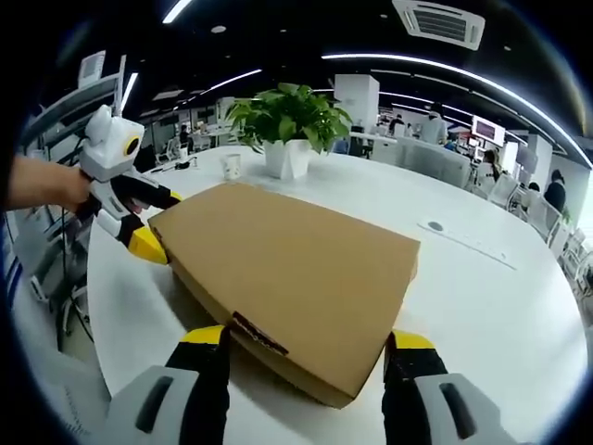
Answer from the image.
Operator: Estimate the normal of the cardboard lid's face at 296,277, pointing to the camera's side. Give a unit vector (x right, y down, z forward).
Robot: [-0.02, -0.86, -0.51]
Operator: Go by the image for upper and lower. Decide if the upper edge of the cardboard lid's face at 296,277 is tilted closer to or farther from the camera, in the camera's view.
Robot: Farther from the camera
